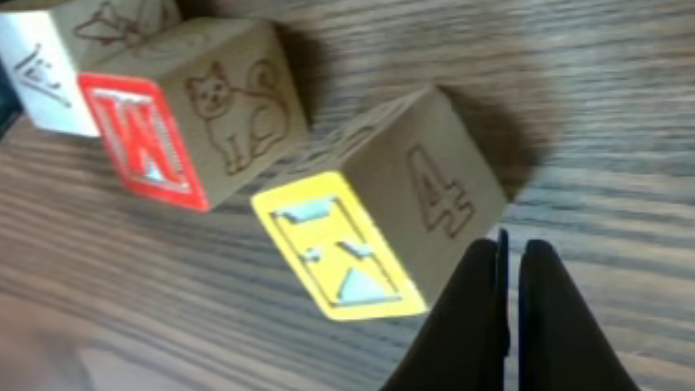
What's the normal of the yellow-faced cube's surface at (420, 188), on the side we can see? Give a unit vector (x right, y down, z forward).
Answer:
[0.59, -0.11, -0.80]
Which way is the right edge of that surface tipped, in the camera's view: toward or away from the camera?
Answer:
away from the camera
